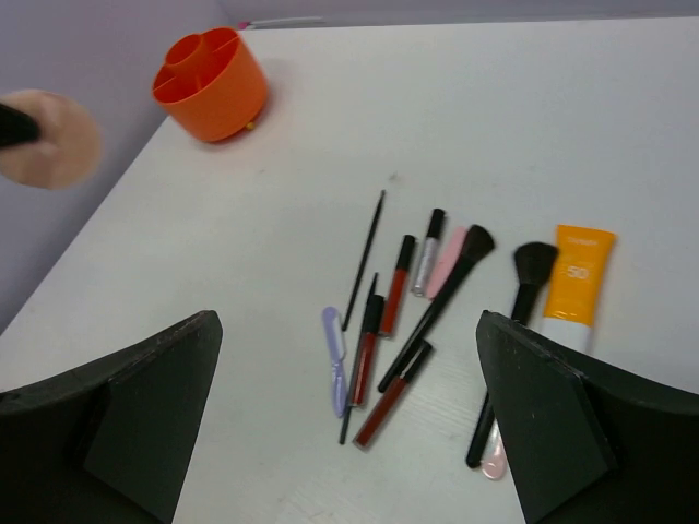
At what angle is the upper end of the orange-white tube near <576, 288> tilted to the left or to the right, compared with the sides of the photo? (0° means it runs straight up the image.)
12° to the right
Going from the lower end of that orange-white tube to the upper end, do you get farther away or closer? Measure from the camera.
farther away
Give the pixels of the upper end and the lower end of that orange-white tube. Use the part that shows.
<589, 228> and <563, 346>
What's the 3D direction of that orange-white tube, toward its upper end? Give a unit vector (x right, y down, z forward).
x=0.38, y=-0.85, z=0.36
